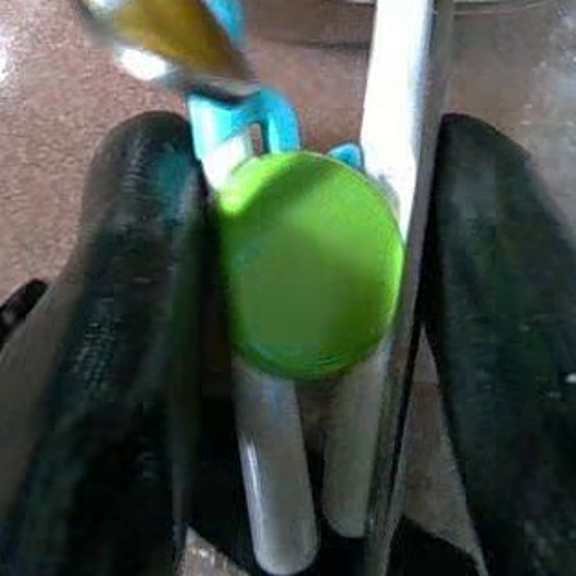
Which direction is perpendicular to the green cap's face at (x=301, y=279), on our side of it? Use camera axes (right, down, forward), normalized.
x=0.07, y=0.06, z=-1.00
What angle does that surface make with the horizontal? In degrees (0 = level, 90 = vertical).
34 degrees
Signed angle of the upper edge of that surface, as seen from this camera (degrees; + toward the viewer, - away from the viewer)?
3
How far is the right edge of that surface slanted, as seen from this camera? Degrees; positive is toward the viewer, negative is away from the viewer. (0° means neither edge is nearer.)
-5
